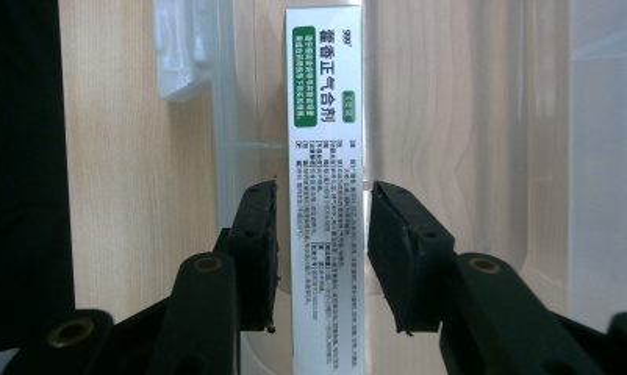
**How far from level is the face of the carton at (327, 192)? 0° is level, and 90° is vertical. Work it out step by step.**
Normal (right, down, forward): [0.06, 0.05, -1.00]
Up: [0.07, 0.05, -1.00]
Result: 1 deg.

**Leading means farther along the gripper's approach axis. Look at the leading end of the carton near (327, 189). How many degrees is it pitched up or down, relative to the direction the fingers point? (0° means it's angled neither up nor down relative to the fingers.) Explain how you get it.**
Ends: upper (321, 5); lower (333, 374)
Axis, lower to upper (right, down, forward): [-0.04, -1.00, -0.05]
Fingers: [-0.06, -0.31, 0.95]
Result: 75 deg up.

